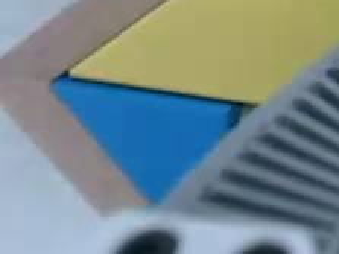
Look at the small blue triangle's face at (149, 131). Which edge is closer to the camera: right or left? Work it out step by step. Normal (right, down, forward): [-0.38, 0.41, -0.83]
Result: Right
